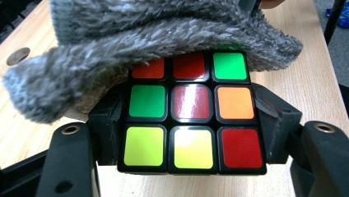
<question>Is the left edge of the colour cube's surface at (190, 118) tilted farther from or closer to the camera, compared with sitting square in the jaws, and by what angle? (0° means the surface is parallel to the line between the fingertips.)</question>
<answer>2 degrees farther from the camera</answer>
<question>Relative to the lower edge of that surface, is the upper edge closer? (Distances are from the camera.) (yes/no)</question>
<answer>no</answer>
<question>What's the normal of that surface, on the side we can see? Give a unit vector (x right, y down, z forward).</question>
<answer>[-0.03, -0.41, -0.91]</answer>
